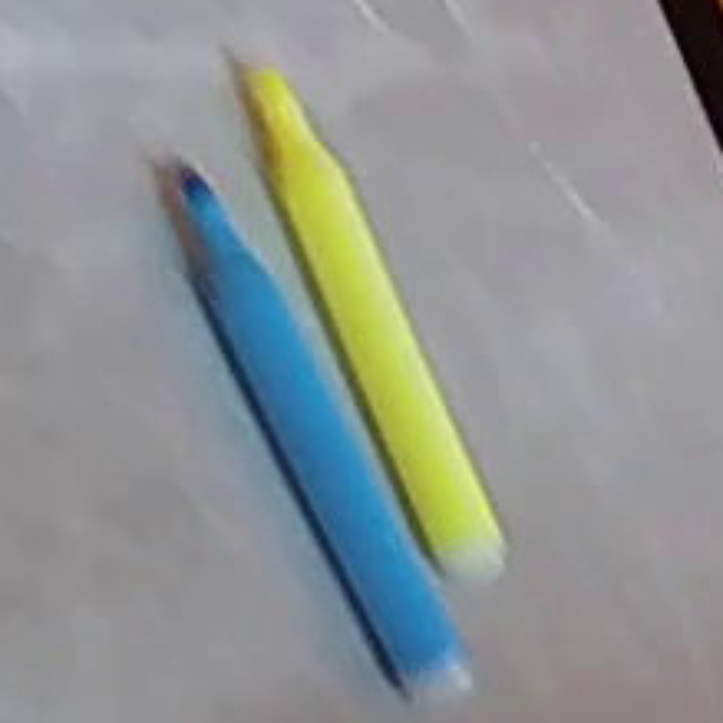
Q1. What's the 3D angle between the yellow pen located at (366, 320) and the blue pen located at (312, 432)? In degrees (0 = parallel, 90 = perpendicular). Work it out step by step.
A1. Ends: upper (255, 62); lower (481, 576)
Axis, lower to upper (right, down, forward): (-0.40, -0.92, 0.04)
Other ends: upper (176, 165); lower (453, 695)
Other axis, lower to upper: (-0.46, -0.89, -0.07)
Result: 7°

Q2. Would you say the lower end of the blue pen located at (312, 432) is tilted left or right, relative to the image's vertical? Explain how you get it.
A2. Ends: lower (453, 695); upper (176, 165)
Result: Right

